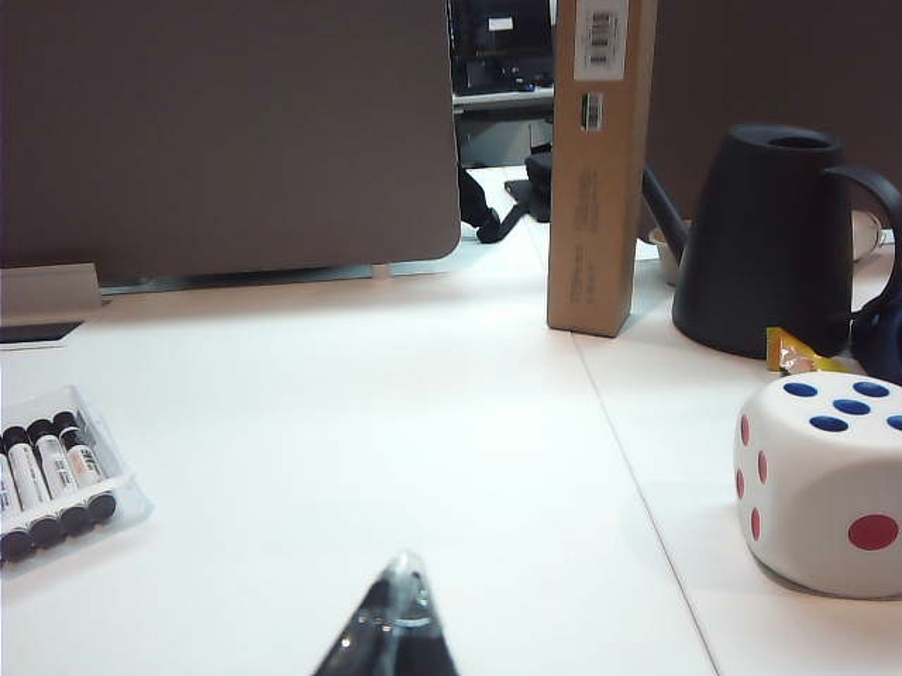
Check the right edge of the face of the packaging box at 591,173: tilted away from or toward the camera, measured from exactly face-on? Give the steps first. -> Normal (right, down, forward): (-0.49, 0.37, -0.79)
Result: Toward
